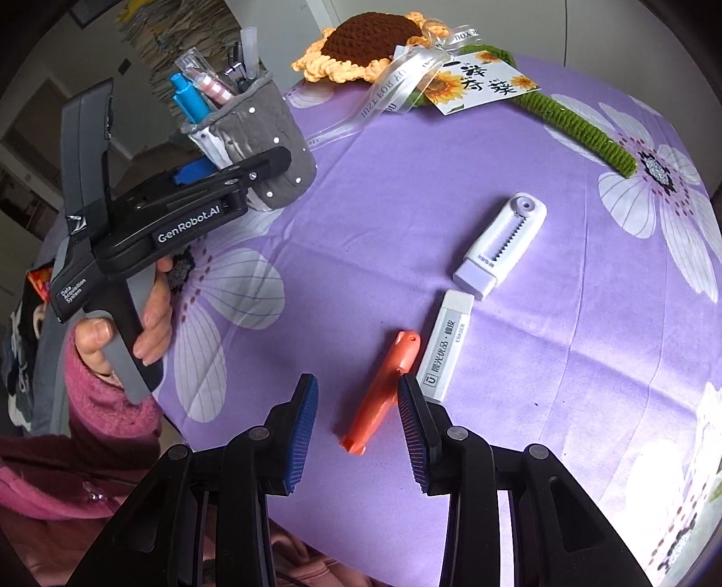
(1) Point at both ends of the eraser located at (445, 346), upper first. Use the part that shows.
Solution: (462, 291) and (426, 399)
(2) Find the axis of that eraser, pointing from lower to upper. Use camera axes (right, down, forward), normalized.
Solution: (0.37, -0.89, 0.27)
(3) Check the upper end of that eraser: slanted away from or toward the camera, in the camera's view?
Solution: Away.
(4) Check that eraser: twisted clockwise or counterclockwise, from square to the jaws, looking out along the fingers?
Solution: Clockwise.
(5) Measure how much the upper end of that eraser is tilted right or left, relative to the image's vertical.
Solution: Right by 18 degrees.
